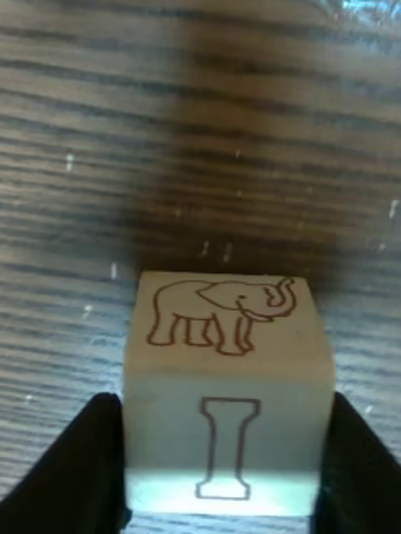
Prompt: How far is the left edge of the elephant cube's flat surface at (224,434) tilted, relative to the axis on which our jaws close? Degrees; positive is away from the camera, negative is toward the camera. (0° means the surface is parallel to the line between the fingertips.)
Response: 0

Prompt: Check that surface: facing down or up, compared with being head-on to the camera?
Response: down

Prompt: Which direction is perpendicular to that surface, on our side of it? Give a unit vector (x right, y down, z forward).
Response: [-0.01, 0.36, -0.93]

